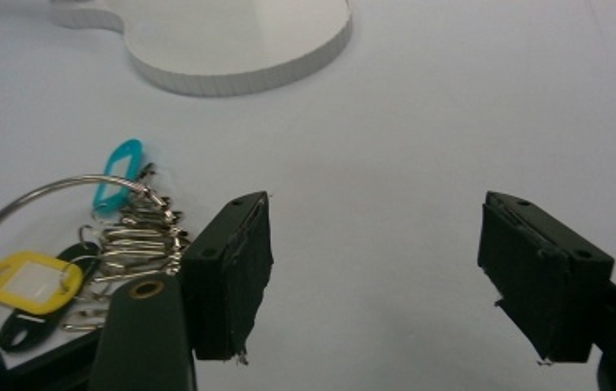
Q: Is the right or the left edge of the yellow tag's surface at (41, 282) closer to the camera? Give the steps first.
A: Normal (right, down, forward): x=-0.18, y=-0.62, z=-0.77
Result: right
